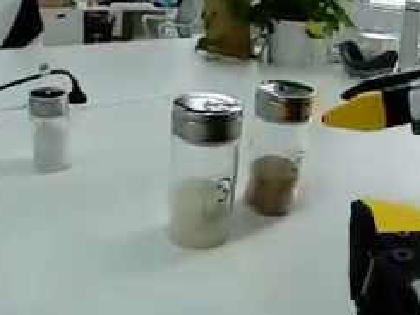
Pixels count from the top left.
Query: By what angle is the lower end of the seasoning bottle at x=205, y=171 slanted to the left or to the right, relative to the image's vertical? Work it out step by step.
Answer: Ends: lower x=196, y=246; upper x=212, y=94
Result: left by 6°
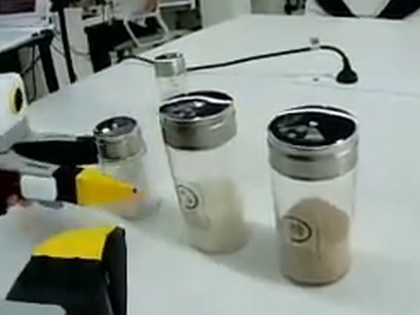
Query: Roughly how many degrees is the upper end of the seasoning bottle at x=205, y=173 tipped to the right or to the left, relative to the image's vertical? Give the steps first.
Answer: Ends: upper x=195, y=92; lower x=218, y=253
Result: left by 8°
